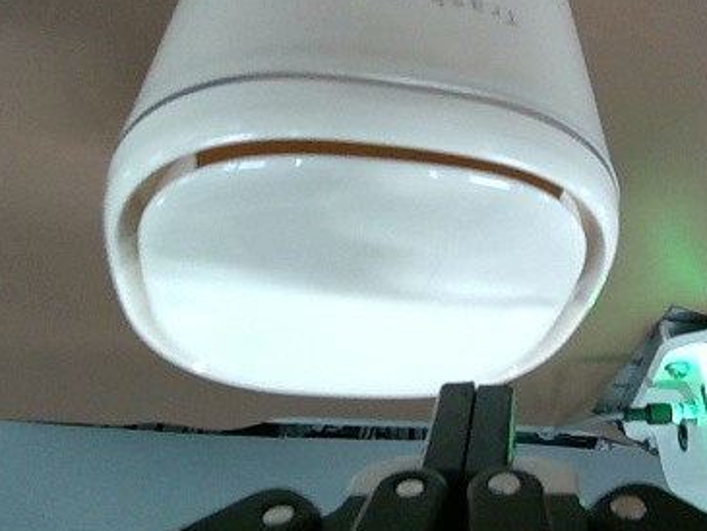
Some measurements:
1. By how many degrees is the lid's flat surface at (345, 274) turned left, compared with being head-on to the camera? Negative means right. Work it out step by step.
Normal (right, down, forward): [-0.04, 0.82, -0.57]
Result: 5
